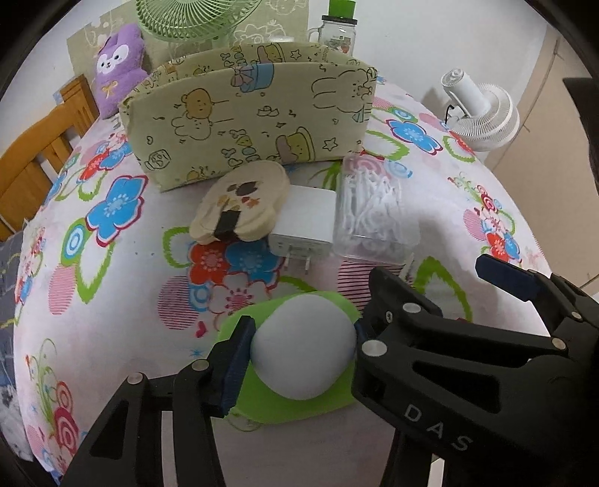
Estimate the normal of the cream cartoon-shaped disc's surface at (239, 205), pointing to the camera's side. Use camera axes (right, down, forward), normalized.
[-0.30, -0.56, -0.77]

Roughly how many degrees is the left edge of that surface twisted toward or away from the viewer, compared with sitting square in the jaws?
18 degrees away.

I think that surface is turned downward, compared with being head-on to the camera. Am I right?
No.

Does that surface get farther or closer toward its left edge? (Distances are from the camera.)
Farther.

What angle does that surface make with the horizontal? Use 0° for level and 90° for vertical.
20 degrees.

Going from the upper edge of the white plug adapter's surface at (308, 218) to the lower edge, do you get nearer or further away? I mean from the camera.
Nearer.

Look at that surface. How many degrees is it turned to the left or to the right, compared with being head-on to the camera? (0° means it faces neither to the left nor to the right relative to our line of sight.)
8 degrees right.

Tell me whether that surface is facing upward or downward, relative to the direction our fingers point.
Up.

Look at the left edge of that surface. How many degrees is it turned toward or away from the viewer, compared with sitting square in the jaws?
4 degrees toward.

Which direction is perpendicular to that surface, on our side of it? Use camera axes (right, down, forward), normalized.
[0.07, -0.54, -0.84]

